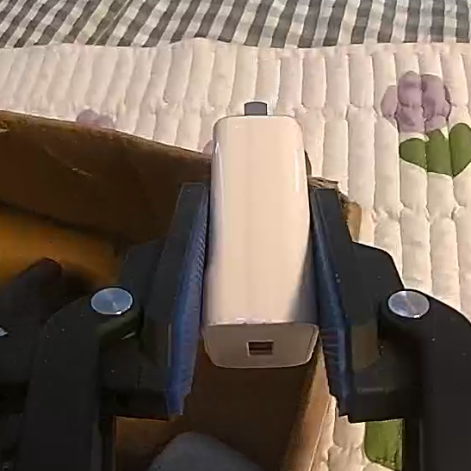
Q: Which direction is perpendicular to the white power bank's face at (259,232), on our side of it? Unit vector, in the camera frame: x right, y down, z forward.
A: x=-0.05, y=-0.47, z=-0.88
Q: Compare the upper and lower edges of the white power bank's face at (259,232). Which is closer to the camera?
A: Lower
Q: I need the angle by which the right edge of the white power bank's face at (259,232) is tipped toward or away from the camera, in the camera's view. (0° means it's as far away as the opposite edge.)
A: Toward by 1°
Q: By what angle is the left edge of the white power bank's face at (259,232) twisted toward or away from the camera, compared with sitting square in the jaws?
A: Away by 1°
